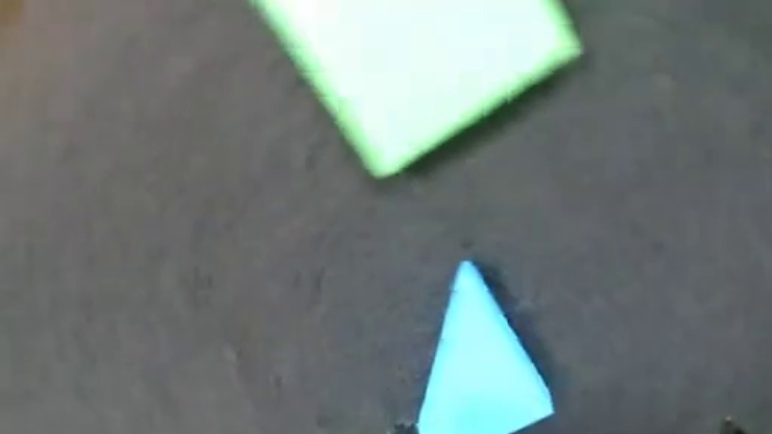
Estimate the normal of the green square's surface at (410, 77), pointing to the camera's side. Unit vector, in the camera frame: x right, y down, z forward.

[-0.11, 0.31, -0.95]

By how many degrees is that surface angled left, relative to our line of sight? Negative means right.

4

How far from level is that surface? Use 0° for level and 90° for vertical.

4°

